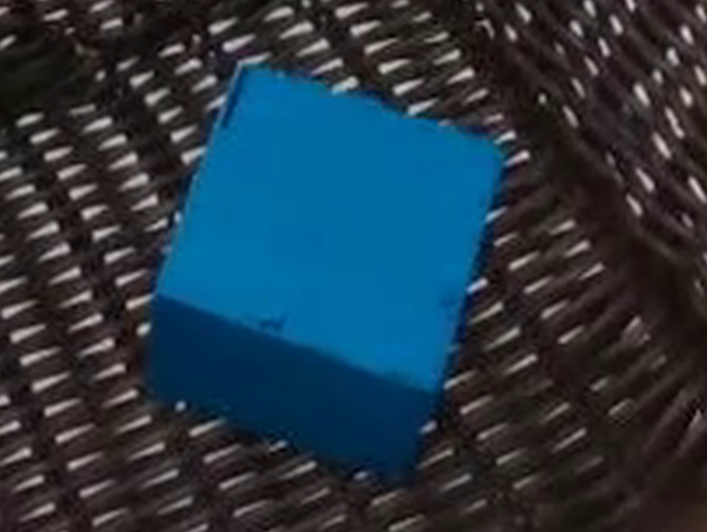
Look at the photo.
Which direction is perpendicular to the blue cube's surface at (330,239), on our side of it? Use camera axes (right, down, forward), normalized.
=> [0.15, -0.51, -0.85]
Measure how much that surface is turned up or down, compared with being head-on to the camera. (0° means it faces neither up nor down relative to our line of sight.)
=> 32° up
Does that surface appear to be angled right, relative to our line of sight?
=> yes
